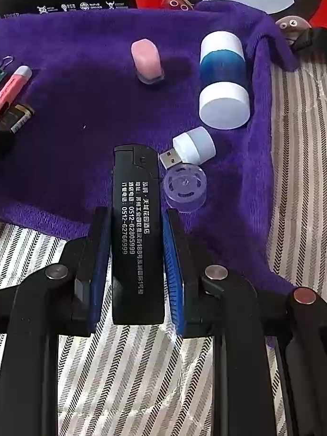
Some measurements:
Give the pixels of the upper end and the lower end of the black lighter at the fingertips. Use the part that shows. (136, 144) and (137, 324)
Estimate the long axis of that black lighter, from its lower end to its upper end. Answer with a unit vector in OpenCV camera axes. [-0.04, -0.97, 0.23]
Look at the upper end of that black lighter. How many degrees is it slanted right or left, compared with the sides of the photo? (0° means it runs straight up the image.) 0 degrees
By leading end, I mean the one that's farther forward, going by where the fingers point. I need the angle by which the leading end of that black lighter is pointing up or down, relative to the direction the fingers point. Up by 47 degrees
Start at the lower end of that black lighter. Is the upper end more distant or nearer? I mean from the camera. More distant
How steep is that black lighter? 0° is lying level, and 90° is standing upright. 6 degrees
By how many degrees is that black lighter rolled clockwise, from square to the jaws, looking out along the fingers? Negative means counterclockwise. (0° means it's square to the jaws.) 0
